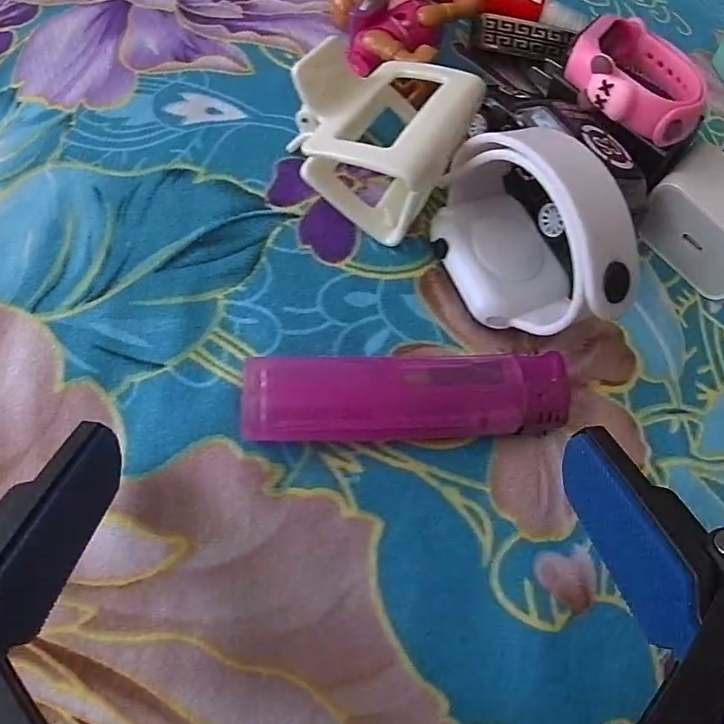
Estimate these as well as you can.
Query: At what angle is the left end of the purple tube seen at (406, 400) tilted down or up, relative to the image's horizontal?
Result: 1 deg down
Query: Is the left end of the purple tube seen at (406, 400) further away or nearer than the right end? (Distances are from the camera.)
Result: nearer
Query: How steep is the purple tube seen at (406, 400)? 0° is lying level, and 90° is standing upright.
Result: 4 deg
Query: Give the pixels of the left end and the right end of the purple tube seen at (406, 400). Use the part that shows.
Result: (242, 397) and (570, 394)
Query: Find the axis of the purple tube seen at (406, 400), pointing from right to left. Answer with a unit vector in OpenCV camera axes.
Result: [-0.98, -0.02, -0.17]
